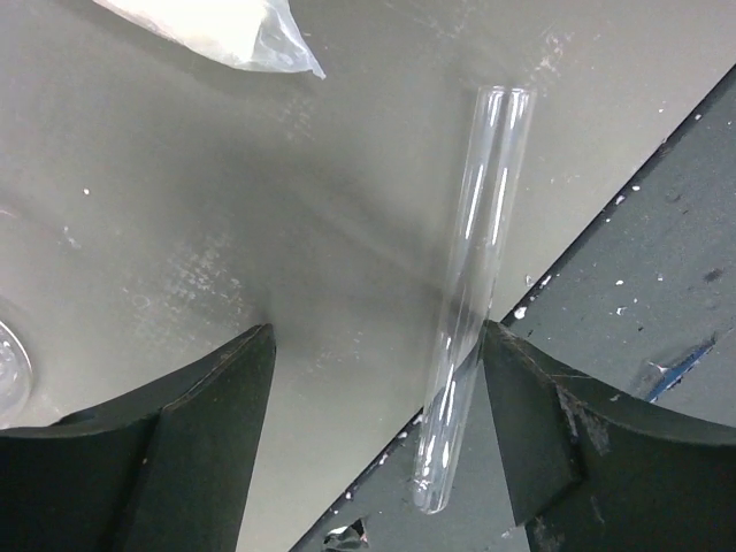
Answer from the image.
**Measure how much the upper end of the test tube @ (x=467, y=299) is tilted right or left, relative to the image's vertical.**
11 degrees right

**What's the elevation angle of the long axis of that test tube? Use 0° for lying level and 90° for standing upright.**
1 degree

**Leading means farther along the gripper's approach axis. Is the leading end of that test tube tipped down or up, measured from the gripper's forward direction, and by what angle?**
61 degrees up

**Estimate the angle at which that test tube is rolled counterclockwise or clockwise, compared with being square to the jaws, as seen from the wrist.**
7 degrees clockwise

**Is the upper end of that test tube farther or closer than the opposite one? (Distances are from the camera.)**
Closer

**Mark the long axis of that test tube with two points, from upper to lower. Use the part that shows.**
(x=506, y=87) and (x=425, y=513)

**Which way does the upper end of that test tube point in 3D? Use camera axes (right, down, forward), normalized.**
x=0.10, y=-0.93, z=-0.35

